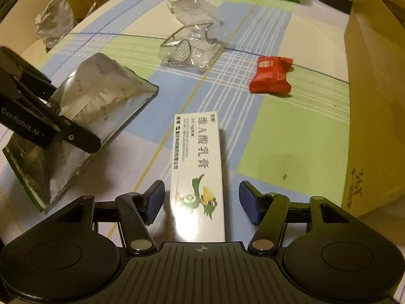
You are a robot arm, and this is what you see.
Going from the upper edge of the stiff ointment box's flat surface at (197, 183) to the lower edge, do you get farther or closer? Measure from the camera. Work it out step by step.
Normal (right, down, forward): [-0.12, -0.47, -0.87]
Result: Closer.

